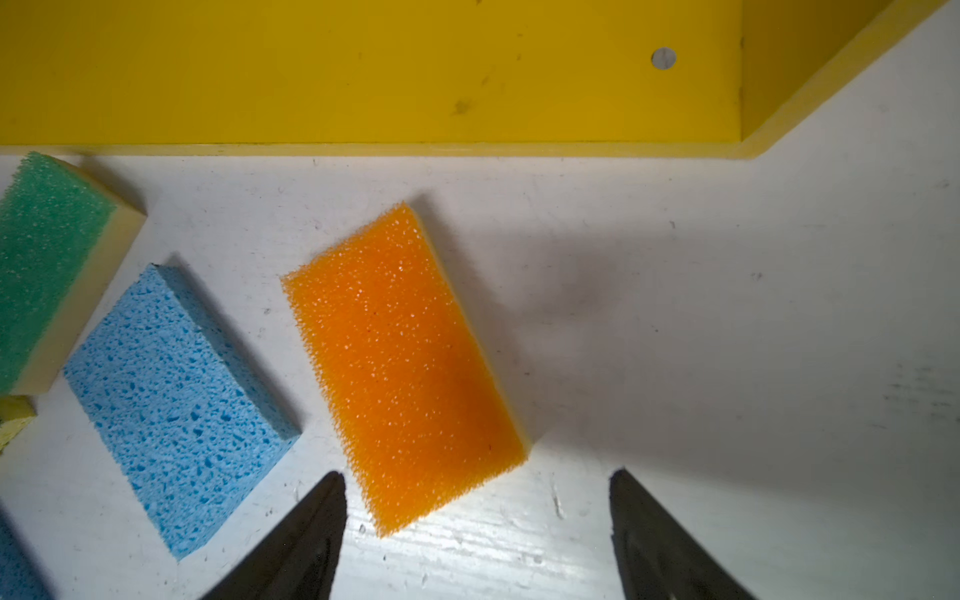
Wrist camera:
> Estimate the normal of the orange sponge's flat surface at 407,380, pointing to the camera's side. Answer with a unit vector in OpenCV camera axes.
[-0.16, -0.11, -0.98]
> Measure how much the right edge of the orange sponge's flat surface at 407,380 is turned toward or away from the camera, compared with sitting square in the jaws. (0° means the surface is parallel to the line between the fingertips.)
10 degrees toward
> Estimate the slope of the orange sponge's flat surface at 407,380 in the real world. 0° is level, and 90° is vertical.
1 degree
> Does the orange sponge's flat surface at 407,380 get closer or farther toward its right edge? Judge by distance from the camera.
closer
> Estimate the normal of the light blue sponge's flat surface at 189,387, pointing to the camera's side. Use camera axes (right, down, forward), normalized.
[-0.17, -0.10, -0.98]
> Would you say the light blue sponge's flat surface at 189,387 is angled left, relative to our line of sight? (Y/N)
Y
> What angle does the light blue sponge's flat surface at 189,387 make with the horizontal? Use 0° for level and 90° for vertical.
0 degrees
